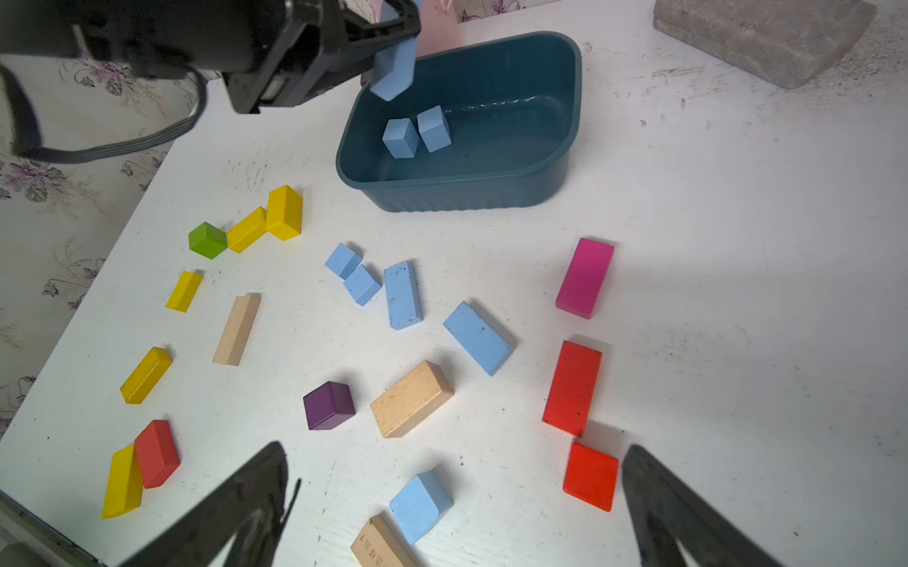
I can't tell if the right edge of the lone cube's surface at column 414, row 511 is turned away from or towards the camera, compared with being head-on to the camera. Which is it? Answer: towards
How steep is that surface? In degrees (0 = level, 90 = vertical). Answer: 9°
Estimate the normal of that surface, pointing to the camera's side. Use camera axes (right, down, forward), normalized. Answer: x=-0.30, y=-0.23, z=-0.93
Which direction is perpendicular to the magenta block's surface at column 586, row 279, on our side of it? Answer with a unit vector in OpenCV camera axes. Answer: x=-0.29, y=-0.37, z=-0.89
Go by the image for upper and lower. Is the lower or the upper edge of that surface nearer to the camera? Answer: lower
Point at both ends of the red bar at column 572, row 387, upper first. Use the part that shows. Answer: column 583, row 345 and column 561, row 430
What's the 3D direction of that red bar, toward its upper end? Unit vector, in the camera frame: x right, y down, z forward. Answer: x=0.38, y=-0.89, z=0.27
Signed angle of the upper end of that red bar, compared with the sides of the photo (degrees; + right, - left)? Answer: 15
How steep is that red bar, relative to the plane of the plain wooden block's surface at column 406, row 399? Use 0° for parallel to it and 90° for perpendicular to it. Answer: 1°
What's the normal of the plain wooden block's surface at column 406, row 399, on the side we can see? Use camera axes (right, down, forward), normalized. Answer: x=-0.31, y=-0.37, z=-0.87
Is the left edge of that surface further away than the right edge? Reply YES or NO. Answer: YES
